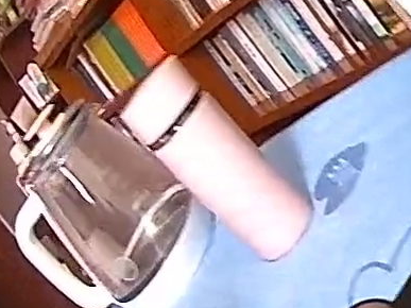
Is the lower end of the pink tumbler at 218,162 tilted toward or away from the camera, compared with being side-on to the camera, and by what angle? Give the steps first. Ends: lower 294,245; upper 149,73
Axis, upper to lower (right, down, forward): (0.67, 0.71, 0.21)
Result: Away by 14°
